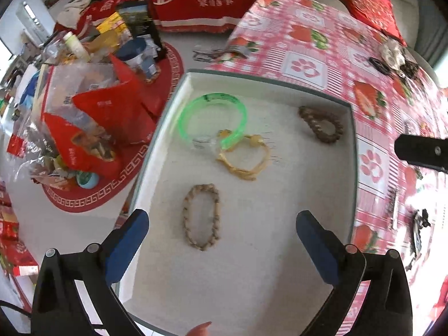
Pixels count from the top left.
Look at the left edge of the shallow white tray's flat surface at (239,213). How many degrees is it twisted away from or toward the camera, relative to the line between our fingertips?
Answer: away by 5 degrees
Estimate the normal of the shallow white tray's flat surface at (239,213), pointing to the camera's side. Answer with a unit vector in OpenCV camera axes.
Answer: (-0.06, -0.26, -0.96)
